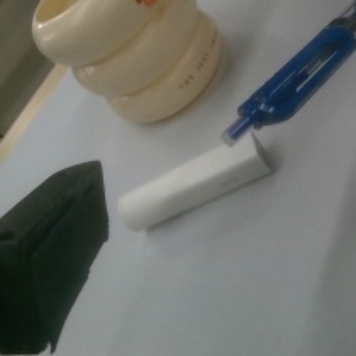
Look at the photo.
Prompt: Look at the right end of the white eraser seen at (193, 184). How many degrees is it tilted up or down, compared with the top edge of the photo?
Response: 25 deg up

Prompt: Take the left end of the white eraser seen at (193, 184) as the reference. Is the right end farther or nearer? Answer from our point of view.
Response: nearer

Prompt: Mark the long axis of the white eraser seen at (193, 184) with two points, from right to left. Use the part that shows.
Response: (263, 152) and (120, 217)

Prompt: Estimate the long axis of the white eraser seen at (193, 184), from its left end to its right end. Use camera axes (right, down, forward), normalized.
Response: (0.83, -0.39, -0.41)

